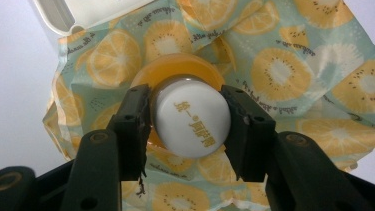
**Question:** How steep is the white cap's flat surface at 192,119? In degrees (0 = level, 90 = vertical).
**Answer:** 4 deg

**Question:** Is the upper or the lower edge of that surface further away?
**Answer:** lower

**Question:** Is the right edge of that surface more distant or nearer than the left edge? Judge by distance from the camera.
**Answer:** more distant

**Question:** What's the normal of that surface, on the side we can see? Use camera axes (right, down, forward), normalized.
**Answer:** [0.13, 0.08, -0.99]

